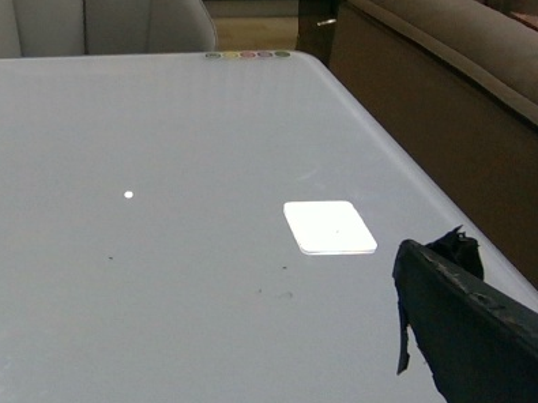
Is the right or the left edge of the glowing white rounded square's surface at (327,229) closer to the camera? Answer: The left edge
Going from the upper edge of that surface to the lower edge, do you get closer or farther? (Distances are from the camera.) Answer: Closer
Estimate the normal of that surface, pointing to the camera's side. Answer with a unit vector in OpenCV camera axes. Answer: (0.14, -0.82, -0.56)
